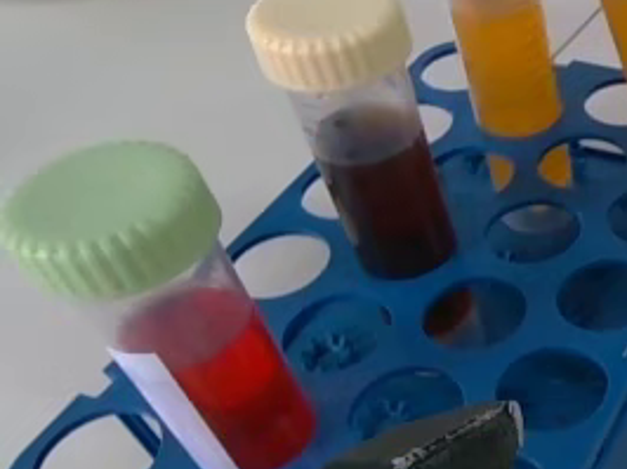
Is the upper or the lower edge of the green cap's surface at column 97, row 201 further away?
upper

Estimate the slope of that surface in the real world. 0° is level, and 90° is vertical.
8 degrees

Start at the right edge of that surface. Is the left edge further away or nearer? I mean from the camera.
further away

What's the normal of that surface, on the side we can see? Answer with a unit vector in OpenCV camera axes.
[-0.21, -0.68, -0.70]

